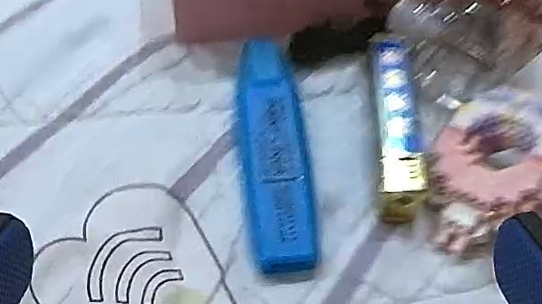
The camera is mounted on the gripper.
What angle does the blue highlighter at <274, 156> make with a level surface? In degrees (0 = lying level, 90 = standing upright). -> 2°
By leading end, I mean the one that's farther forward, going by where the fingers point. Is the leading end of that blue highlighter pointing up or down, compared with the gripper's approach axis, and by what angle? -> 30° up
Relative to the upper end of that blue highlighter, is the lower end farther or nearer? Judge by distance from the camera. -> Nearer
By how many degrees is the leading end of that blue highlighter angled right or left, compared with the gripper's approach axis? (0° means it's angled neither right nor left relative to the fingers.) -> 6° left
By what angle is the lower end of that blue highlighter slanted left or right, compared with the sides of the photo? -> 8° right
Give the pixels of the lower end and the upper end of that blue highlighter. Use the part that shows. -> <290, 273> and <259, 39>
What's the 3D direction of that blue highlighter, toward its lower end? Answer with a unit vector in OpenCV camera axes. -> [0.11, 0.82, -0.56]
